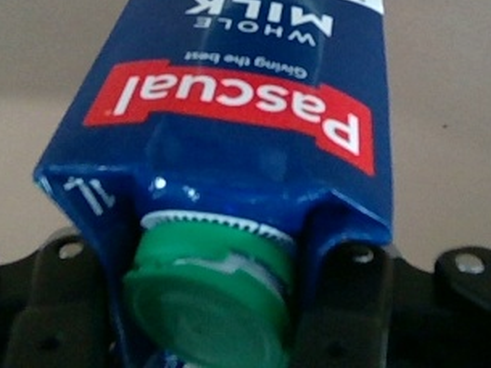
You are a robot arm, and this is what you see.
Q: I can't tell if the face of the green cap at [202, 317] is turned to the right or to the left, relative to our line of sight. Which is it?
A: Left
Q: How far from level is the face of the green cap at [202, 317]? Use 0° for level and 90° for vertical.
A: 14 deg
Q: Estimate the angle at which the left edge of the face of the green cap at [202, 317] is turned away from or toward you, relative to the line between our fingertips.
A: 13 deg away
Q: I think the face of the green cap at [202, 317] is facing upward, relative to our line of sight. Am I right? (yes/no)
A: No
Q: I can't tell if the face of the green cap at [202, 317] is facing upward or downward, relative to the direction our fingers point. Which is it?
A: Down
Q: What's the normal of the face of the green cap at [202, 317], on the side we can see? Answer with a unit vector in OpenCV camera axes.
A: x=-0.25, y=0.68, z=-0.69
